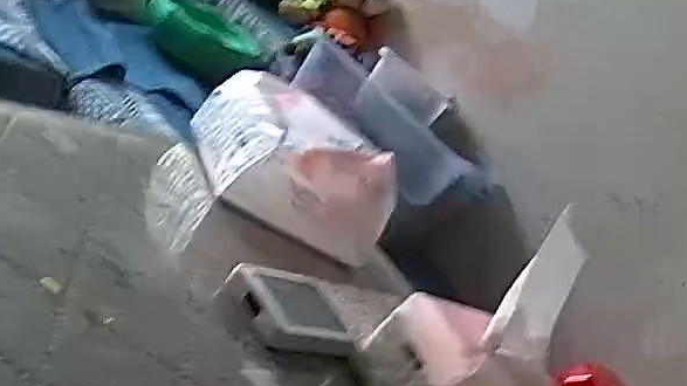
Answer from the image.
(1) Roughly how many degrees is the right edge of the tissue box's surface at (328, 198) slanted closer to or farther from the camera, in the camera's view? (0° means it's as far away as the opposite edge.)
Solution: 34 degrees farther
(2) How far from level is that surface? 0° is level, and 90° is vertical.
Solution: 71 degrees
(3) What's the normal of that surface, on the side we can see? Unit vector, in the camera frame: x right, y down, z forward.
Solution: (0.54, 0.31, -0.78)
